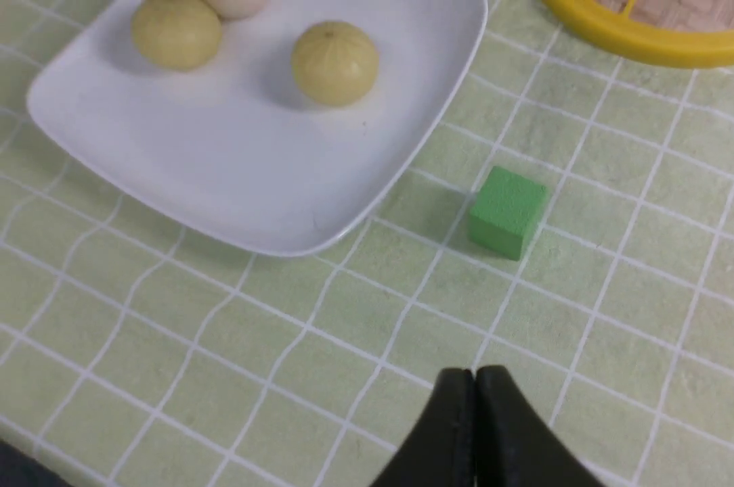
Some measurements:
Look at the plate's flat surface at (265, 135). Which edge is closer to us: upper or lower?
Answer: Lower.
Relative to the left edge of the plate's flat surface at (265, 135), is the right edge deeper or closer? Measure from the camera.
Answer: Closer.
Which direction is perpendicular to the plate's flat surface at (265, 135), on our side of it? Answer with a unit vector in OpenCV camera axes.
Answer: x=-0.14, y=-0.40, z=-0.91
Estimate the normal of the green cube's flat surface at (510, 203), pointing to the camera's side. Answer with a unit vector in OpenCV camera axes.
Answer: x=-0.14, y=-0.39, z=-0.91
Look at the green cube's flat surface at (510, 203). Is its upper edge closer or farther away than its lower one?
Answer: Farther away.
